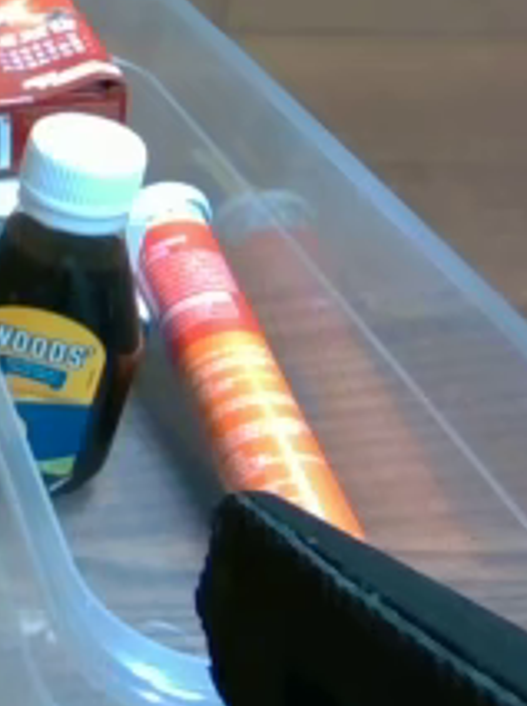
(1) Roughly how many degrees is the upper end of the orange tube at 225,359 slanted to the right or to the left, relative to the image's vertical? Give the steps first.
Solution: Ends: upper 141,191; lower 318,547
Result: left by 26°
